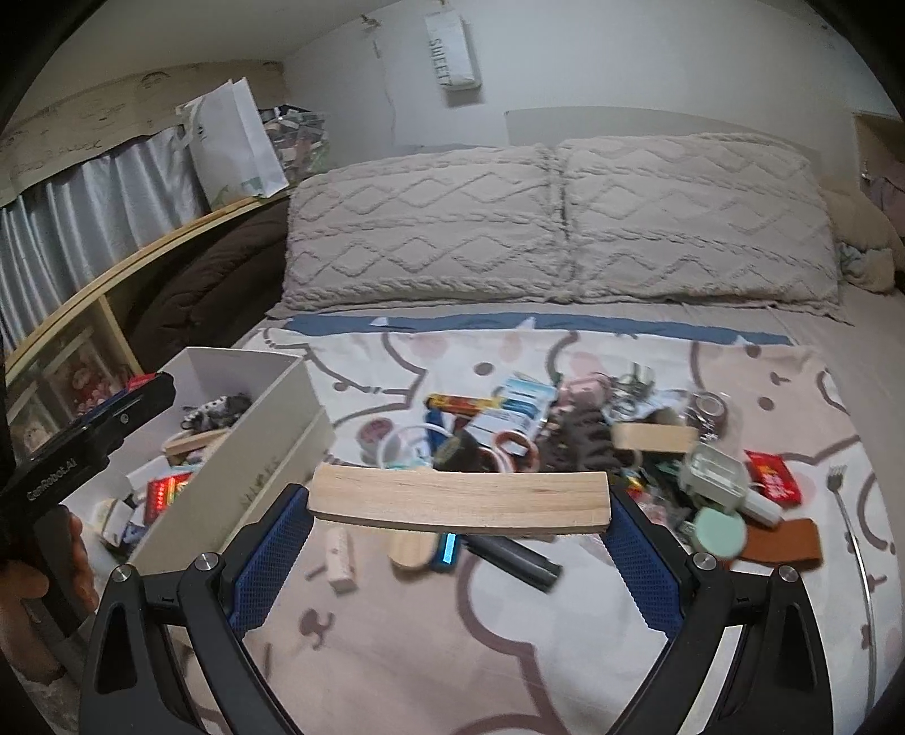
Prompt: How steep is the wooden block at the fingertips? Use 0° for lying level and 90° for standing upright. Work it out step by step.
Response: Ends: right (x=610, y=503); left (x=308, y=490)
Axis, left to right (right, down, forward): (0.99, 0.01, -0.11)
Up: (-0.19, -0.83, -0.52)
Result: 8°

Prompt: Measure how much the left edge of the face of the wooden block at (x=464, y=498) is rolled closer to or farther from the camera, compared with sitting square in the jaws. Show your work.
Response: Normal (right, down, forward): (-0.07, -0.66, -0.74)
Line between the fingertips: (1.00, 0.00, -0.01)
Result: 4° farther from the camera

